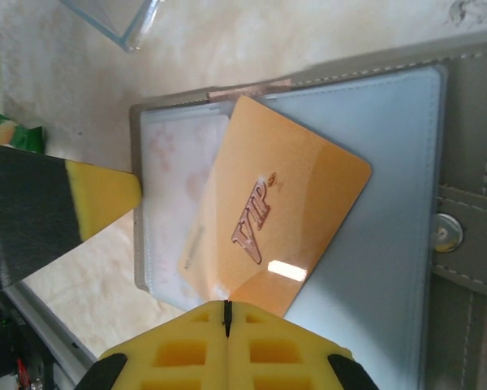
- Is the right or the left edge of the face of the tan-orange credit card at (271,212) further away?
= Left.
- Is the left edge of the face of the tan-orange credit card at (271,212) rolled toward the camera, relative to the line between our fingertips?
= No.
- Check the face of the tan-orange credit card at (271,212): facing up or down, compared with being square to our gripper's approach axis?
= Up.
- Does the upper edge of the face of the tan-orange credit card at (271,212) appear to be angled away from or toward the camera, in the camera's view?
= Toward.
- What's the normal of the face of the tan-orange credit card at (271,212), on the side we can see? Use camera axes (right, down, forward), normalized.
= x=-0.62, y=0.09, z=-0.78
